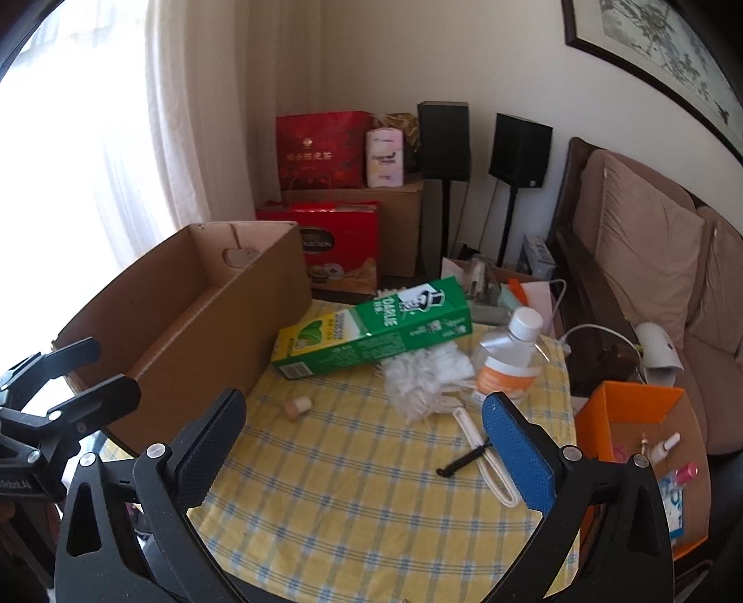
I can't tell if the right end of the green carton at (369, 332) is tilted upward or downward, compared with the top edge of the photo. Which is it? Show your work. Ends: right (466, 302); left (271, 360)
Result: Up.
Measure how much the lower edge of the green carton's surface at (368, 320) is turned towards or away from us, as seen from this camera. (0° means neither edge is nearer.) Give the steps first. Normal (right, down, forward): x=-0.35, y=-0.72, z=-0.60
Result: Towards by 46°.
